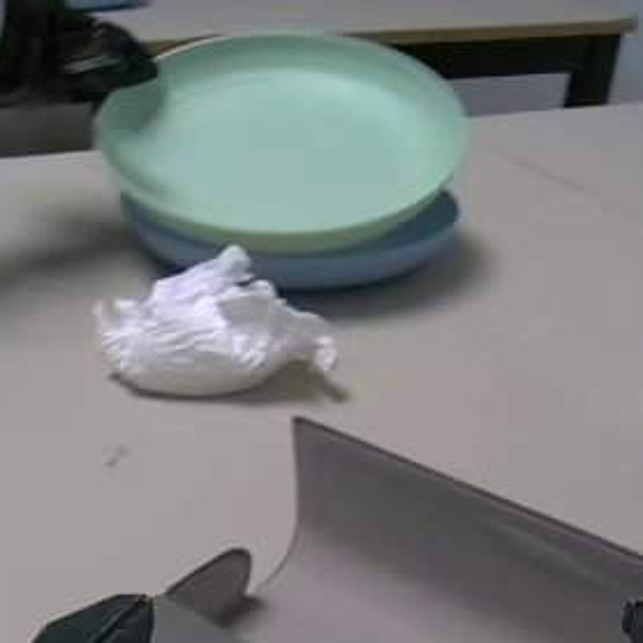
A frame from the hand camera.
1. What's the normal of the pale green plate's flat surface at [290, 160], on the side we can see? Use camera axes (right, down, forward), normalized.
(0.06, -0.67, -0.74)
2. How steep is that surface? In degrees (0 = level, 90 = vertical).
24°.
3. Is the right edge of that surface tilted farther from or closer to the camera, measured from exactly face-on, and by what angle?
Farther by 3°.
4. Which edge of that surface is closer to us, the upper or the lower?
Lower.
